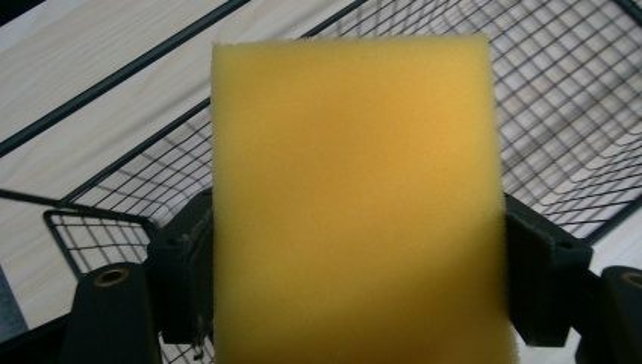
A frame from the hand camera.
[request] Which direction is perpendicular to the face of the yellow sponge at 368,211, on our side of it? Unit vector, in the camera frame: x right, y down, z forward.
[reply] [0.02, -0.04, -1.00]
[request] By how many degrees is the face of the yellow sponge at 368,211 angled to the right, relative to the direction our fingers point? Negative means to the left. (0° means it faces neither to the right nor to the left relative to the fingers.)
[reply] 1
